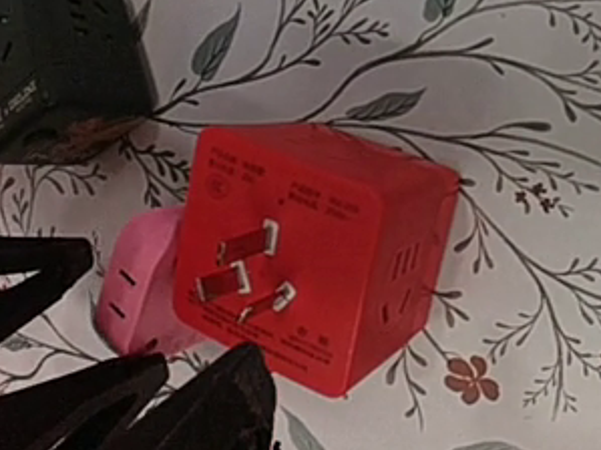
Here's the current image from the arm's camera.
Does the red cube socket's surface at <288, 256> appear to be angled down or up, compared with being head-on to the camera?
Down.
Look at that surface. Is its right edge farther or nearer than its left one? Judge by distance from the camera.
Nearer.
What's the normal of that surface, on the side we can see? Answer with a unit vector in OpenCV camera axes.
[-0.51, 0.15, -0.85]
